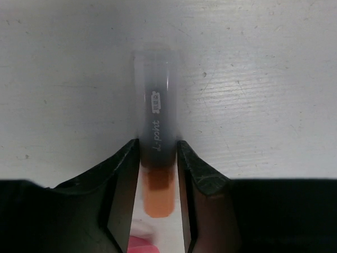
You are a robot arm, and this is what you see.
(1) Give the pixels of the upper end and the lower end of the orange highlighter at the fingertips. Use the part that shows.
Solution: 154,47 and 159,216
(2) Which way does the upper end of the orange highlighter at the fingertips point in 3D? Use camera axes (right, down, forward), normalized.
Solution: [-0.01, -0.93, -0.38]
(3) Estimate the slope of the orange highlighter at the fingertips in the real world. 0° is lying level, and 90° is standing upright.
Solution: 4°
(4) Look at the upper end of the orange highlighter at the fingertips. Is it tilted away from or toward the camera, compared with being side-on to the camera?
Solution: toward
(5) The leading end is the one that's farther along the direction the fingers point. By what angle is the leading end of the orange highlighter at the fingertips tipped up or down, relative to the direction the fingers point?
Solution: 60° up
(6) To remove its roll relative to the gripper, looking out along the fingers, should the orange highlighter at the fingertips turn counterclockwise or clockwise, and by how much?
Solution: 0°
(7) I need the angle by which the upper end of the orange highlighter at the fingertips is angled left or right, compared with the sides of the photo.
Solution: 1° left
